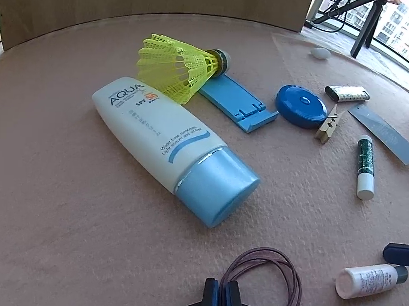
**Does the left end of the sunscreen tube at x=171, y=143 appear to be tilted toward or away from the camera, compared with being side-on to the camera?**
away

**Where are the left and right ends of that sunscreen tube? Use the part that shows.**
x=104, y=82 and x=237, y=207

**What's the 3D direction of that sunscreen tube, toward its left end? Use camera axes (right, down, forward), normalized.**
(-0.67, -0.62, 0.40)

